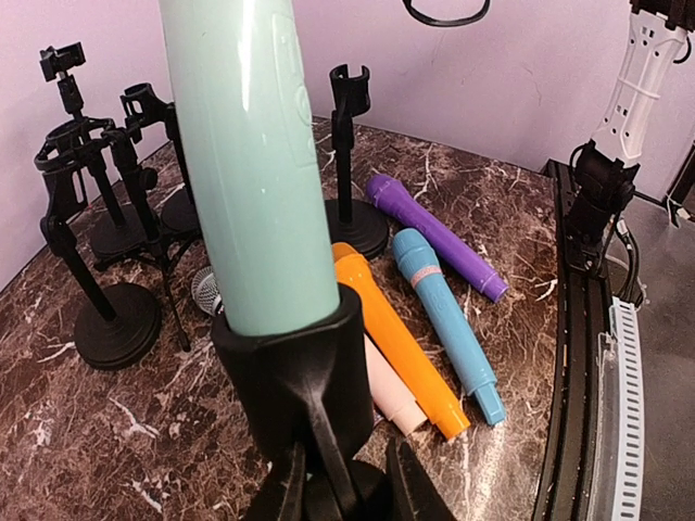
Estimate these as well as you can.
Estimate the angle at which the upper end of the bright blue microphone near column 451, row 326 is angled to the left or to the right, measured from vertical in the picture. to the left by 27 degrees
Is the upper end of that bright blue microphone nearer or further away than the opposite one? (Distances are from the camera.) further away
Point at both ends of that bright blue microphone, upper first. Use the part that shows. column 401, row 231 and column 498, row 422
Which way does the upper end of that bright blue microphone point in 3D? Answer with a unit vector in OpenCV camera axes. (-0.31, -0.75, 0.58)
